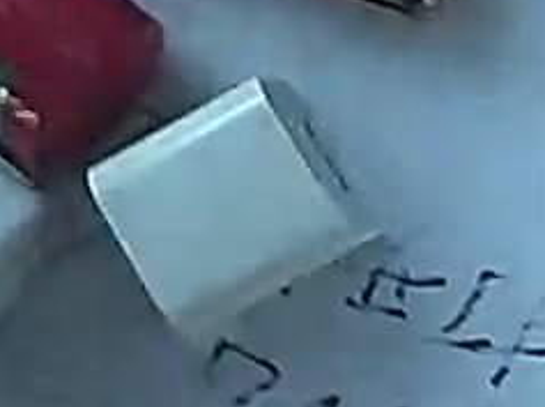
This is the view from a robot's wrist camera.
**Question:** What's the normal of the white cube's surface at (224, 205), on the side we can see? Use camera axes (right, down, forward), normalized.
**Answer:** (-0.20, 0.04, -0.98)

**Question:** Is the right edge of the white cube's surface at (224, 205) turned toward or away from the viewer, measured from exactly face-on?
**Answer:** Toward.

